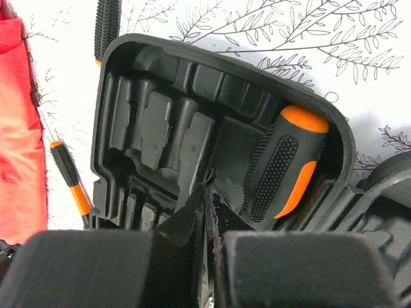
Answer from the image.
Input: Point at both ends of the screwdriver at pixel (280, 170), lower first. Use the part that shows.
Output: (253, 228) and (307, 109)
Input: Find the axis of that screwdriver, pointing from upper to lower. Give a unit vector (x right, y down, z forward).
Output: (-0.25, 0.87, 0.43)
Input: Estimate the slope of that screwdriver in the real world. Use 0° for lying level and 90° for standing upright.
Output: 5°
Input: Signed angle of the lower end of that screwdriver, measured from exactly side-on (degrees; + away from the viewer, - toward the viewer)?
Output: 25
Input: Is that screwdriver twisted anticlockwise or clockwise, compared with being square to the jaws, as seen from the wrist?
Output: clockwise
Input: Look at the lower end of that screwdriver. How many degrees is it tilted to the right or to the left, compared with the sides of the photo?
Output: left by 24°
